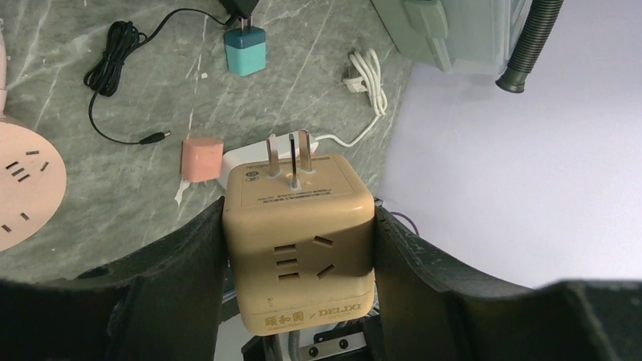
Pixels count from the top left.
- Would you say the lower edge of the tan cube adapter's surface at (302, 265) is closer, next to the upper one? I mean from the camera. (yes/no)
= no
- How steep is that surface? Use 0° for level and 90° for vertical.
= 45°
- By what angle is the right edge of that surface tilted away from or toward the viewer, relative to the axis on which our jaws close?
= 9° away from the viewer
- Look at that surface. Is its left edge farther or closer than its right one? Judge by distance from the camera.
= closer
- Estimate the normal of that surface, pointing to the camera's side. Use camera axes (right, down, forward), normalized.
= (0.16, 0.39, -0.91)
